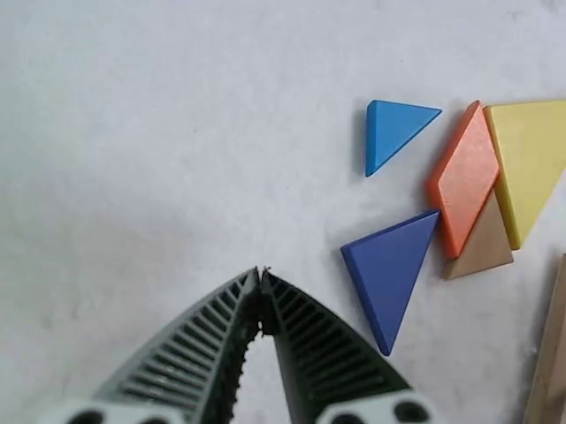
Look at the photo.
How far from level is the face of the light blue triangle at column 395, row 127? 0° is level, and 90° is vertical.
2°
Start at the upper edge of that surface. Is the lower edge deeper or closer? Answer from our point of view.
closer
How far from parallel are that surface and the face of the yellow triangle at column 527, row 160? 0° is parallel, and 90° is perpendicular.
1°
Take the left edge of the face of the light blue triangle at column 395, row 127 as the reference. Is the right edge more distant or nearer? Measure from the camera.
more distant
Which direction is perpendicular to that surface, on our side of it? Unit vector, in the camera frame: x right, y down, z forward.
x=0.21, y=-0.11, z=-0.97
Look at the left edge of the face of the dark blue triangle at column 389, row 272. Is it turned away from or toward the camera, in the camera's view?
toward
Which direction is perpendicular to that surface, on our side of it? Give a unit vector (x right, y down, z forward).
x=0.21, y=-0.12, z=-0.97
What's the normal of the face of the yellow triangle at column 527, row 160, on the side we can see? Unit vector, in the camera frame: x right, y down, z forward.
x=0.20, y=-0.12, z=-0.97
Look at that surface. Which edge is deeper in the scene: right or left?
right
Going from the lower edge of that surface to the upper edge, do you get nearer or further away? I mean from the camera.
further away
